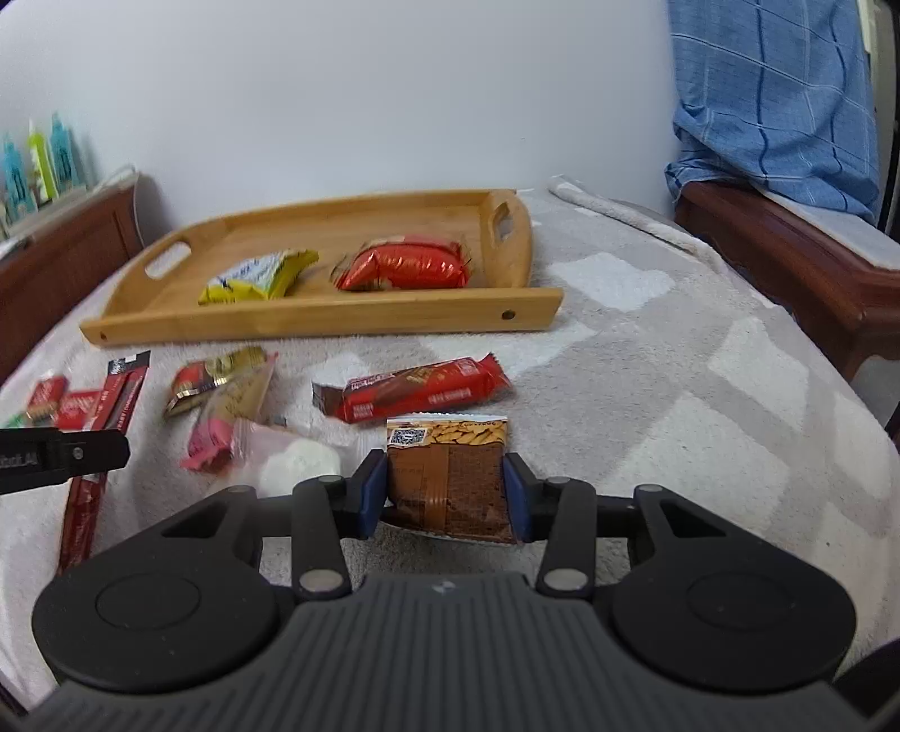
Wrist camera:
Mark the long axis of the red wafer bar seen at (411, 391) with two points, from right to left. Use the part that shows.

(507, 373) and (314, 408)

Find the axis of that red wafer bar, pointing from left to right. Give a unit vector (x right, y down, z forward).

x=0.98, y=-0.18, z=0.07

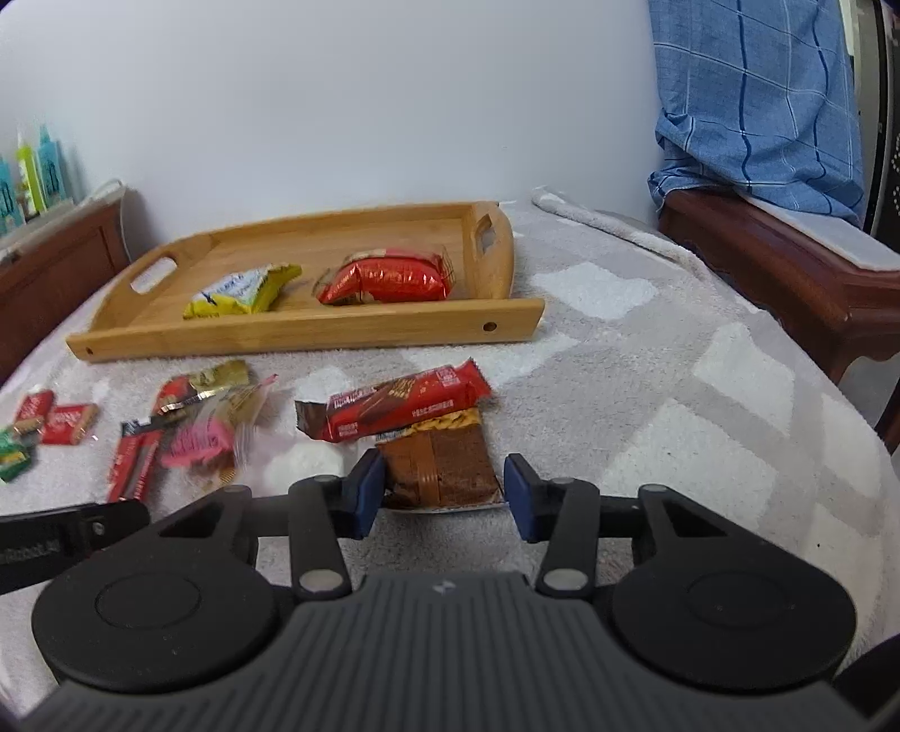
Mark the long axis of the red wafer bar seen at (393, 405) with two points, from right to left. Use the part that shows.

(487, 377) and (299, 431)

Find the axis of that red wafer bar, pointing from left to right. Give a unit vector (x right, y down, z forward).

x=0.95, y=-0.27, z=0.12

